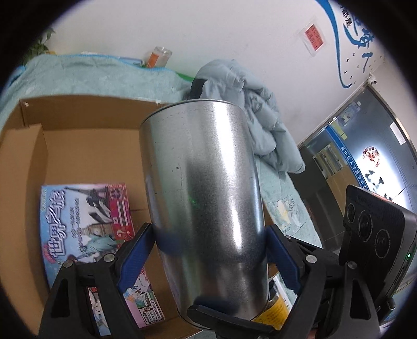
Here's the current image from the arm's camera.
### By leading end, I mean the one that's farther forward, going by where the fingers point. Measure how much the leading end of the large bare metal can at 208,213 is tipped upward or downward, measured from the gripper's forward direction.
70° upward

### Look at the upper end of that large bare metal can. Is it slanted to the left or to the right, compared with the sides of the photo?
To the left

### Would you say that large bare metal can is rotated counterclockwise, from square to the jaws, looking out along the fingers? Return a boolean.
True

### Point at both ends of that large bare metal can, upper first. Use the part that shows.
192,100 and 225,324

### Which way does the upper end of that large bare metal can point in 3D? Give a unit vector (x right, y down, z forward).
x=-0.14, y=-0.98, z=0.14

